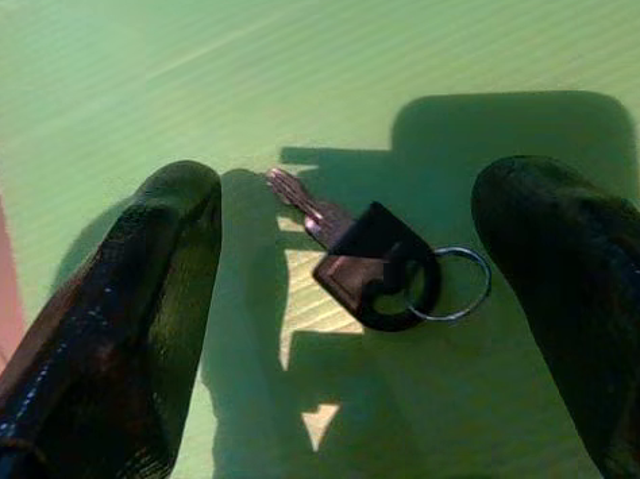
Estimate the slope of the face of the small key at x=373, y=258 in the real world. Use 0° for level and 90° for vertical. 7 degrees
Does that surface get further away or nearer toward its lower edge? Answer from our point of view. nearer
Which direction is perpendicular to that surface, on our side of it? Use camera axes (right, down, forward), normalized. x=-0.20, y=-0.27, z=-0.94
